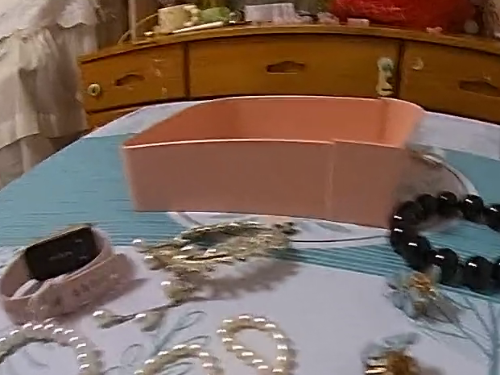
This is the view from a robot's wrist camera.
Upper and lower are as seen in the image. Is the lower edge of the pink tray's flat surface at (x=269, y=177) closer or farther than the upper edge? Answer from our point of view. Farther
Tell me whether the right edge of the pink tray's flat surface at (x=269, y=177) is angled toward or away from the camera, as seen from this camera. Toward
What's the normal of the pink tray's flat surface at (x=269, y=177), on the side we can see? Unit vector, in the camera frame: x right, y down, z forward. (-0.39, 0.38, -0.84)
